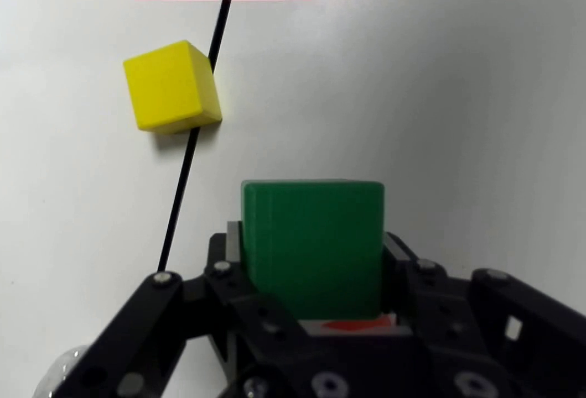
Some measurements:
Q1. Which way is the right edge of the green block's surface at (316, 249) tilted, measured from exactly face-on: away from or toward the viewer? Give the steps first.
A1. Normal (right, down, forward): [0.15, 0.06, -0.99]
Result: Away

